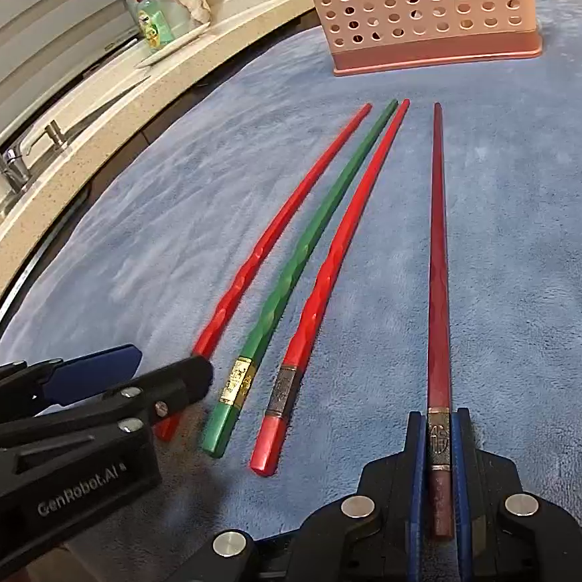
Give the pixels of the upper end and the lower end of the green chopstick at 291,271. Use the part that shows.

396,99 and 210,455

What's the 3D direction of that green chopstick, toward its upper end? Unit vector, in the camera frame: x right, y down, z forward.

(0.39, -0.78, 0.48)

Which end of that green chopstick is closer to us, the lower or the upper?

the lower end

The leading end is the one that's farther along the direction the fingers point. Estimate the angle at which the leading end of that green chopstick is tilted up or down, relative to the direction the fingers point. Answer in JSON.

{"direction": "up", "degrees": 43}

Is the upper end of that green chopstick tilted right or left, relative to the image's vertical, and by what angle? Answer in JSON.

{"direction": "right", "degrees": 28}

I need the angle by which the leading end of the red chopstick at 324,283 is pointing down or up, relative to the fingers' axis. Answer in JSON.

{"direction": "up", "degrees": 41}

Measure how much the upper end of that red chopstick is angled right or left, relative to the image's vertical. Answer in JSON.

{"direction": "right", "degrees": 21}

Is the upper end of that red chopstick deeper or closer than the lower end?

deeper

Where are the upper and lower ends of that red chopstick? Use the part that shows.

407,99 and 260,475

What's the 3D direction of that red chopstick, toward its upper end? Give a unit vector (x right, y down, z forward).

(0.34, -0.78, 0.53)

